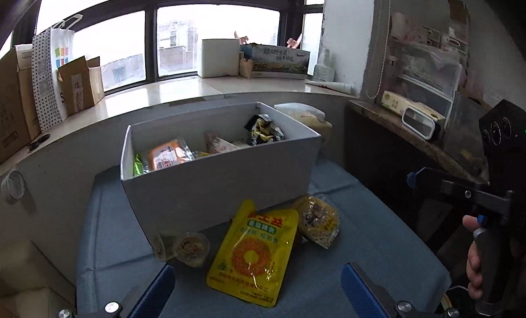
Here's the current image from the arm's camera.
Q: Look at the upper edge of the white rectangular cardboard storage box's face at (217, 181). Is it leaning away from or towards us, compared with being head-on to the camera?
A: towards
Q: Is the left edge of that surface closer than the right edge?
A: yes
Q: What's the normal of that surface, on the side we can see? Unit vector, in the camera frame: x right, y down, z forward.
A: x=0.50, y=0.46, z=-0.73
